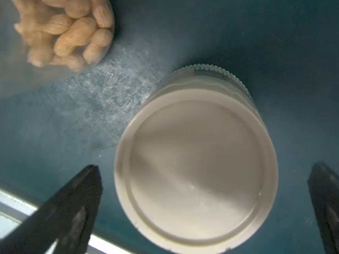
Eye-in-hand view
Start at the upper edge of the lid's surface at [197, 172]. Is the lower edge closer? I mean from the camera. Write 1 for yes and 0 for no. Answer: 0
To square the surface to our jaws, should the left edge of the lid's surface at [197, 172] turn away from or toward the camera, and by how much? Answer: turn it 1 deg toward the camera
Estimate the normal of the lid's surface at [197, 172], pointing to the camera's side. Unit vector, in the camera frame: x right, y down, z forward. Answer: x=-0.16, y=0.35, z=-0.92
